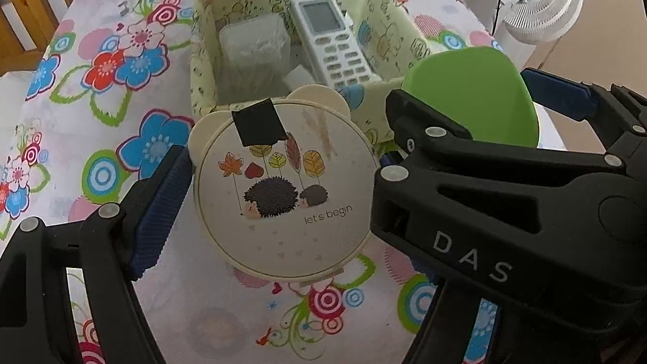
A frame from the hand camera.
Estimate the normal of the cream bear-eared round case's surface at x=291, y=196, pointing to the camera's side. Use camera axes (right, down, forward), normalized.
(0.13, -0.16, -0.98)
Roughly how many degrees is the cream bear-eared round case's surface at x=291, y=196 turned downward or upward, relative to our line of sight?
Upward by 7 deg
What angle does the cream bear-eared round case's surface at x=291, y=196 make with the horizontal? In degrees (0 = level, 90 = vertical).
12 deg
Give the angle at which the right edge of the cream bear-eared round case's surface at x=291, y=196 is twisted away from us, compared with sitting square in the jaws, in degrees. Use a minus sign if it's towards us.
0
